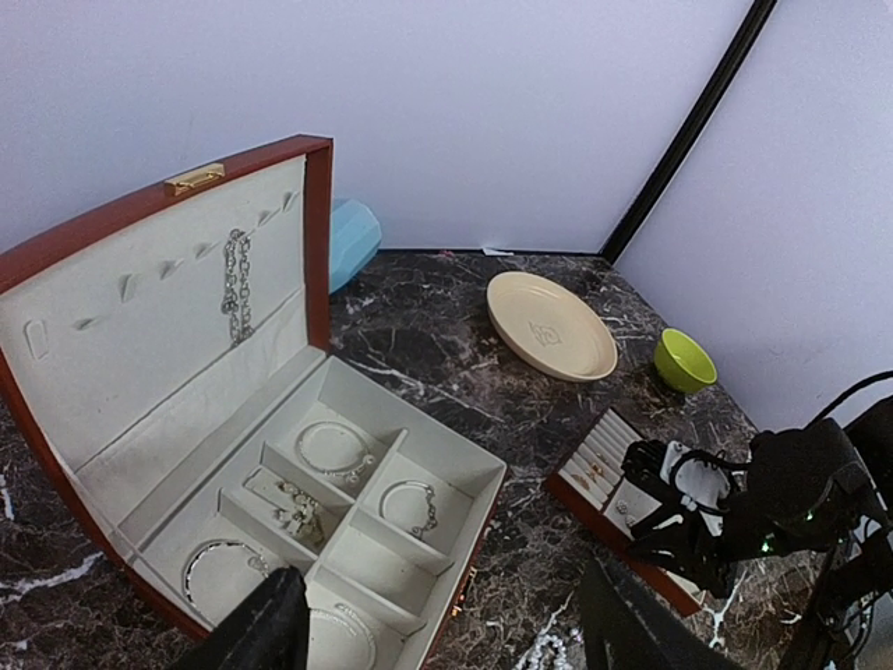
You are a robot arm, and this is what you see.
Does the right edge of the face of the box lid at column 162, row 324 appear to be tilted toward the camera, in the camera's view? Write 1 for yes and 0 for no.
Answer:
0
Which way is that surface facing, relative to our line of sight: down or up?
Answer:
down
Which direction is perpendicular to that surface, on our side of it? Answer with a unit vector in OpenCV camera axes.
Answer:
[0.92, 0.32, -0.22]
